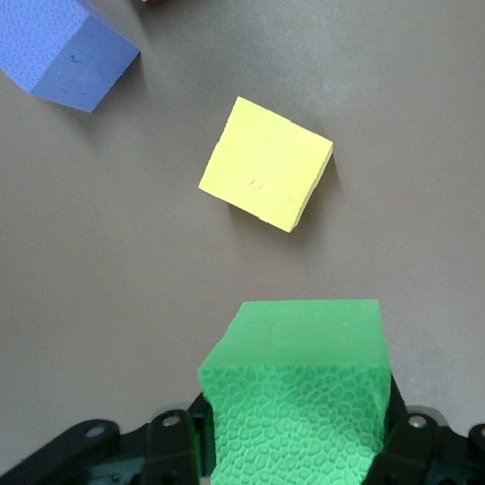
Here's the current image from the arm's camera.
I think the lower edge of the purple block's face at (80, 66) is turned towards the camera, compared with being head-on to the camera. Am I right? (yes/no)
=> no
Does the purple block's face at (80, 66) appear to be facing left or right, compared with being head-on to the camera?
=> right
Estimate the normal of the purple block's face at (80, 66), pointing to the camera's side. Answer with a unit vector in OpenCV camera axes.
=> (0.73, 0.68, -0.10)
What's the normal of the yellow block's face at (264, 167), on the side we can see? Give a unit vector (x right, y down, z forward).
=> (-0.22, 0.14, -0.97)
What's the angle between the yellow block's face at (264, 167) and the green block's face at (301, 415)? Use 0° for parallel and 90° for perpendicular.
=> 3 degrees
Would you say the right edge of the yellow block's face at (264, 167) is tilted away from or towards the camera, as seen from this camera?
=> towards the camera
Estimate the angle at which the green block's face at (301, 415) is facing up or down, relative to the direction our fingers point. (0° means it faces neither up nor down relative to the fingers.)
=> 2 degrees down
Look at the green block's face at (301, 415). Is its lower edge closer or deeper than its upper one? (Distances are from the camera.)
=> deeper
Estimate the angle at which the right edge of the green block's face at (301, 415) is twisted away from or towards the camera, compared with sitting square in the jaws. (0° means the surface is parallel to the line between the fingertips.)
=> 3 degrees towards the camera
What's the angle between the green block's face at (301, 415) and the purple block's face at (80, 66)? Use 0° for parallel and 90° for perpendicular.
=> 88 degrees
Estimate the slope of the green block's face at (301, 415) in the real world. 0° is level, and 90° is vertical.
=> 3 degrees
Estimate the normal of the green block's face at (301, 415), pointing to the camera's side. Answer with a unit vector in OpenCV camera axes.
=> (-0.26, 0.10, -0.96)
